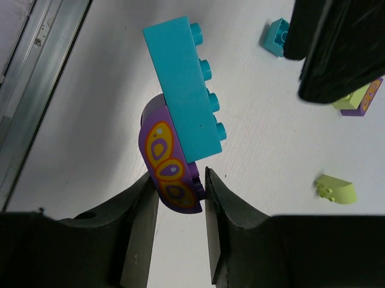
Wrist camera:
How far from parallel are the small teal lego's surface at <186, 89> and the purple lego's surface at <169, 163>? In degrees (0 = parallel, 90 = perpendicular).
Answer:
2 degrees.
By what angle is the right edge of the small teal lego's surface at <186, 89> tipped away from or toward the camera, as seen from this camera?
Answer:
Away from the camera by 6 degrees.
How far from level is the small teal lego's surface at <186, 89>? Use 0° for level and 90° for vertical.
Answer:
18 degrees.
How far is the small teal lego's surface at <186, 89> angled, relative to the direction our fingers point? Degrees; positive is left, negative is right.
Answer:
-8
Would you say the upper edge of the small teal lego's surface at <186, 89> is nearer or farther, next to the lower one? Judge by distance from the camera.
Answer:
Nearer.
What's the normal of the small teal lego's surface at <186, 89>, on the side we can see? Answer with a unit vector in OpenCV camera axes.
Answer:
[0.12, 0.36, -0.92]
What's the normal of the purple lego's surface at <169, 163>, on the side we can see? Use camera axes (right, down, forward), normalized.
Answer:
[0.09, 0.36, -0.93]
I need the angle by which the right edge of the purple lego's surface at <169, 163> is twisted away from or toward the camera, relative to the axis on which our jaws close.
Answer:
Away from the camera by 5 degrees.
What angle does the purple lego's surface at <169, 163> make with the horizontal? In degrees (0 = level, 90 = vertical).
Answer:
20 degrees.
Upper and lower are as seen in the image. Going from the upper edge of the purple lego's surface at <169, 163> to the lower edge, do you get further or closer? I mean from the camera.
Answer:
Further.
